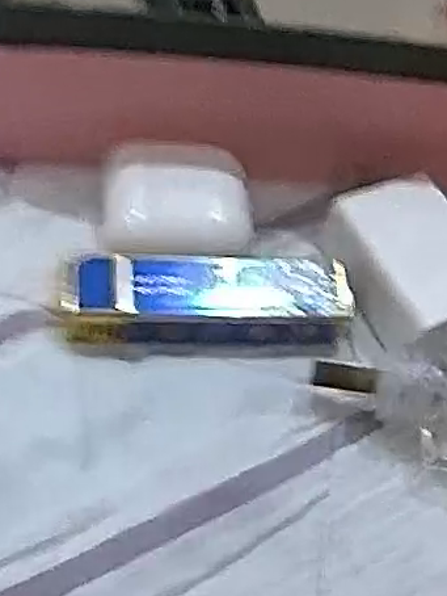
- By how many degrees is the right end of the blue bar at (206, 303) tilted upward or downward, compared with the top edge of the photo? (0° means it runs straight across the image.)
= Downward by 1 degree.
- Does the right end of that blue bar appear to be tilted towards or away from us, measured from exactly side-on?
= Away from us.
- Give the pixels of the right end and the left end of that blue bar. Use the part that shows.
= (353, 305) and (58, 300)
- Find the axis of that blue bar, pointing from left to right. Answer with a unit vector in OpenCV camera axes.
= (0.97, 0.02, 0.24)
